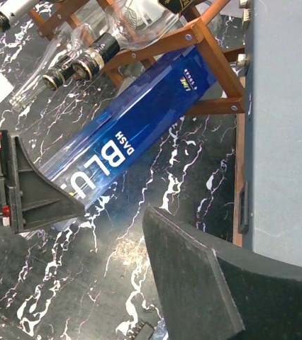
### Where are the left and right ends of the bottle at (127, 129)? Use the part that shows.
(61, 192) and (203, 55)

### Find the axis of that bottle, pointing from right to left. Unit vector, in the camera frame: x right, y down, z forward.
(-0.65, 0.68, -0.34)

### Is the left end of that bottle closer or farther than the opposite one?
Closer.

